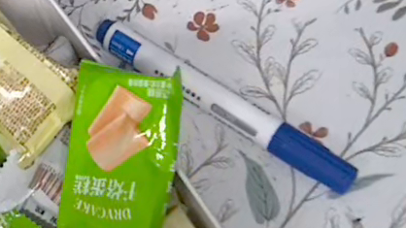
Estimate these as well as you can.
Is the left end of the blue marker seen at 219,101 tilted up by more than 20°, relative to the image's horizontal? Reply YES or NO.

YES

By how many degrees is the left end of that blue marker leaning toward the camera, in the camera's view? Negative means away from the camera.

-17

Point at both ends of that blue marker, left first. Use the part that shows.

98,26 and 353,184

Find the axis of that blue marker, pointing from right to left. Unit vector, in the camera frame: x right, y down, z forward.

(-0.82, -0.50, 0.29)

